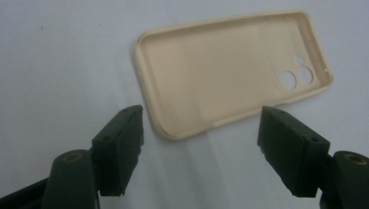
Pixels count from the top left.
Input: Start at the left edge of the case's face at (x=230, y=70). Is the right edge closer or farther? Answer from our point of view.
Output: Farther.
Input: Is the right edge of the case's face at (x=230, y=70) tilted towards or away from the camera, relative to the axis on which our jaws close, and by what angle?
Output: 14 degrees away from the camera.
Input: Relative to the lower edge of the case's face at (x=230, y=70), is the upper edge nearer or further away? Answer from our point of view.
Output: Further away.
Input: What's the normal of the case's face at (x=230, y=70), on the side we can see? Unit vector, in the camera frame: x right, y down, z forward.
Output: (0.24, -0.15, -0.96)
